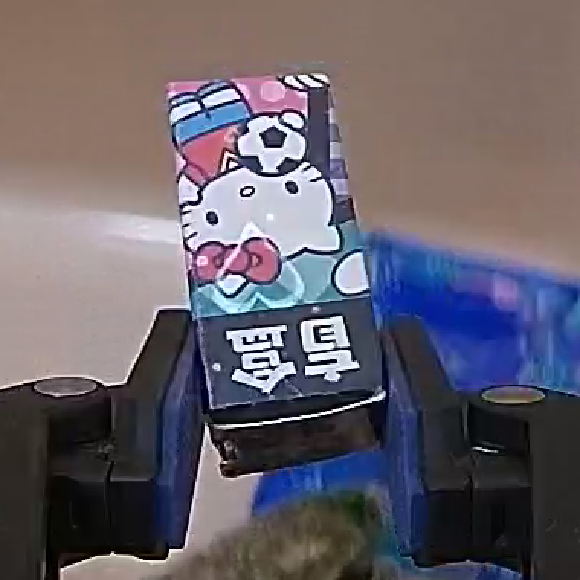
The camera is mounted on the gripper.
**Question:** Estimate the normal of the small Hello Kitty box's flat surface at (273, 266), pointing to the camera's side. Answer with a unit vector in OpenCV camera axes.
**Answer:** x=-0.04, y=-0.40, z=-0.92

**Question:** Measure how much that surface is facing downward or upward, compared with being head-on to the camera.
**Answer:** upward by 25°

